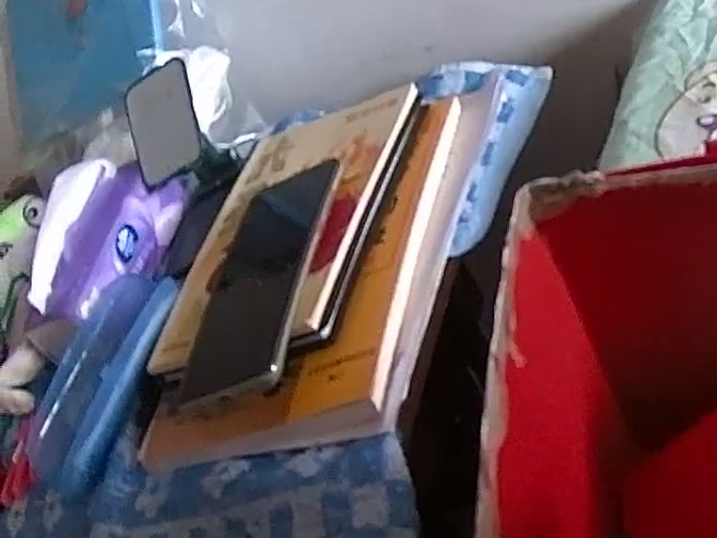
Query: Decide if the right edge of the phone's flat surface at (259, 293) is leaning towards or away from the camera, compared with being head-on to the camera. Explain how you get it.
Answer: Normal (right, down, forward): x=-0.48, y=-0.68, z=-0.56
Result: towards the camera
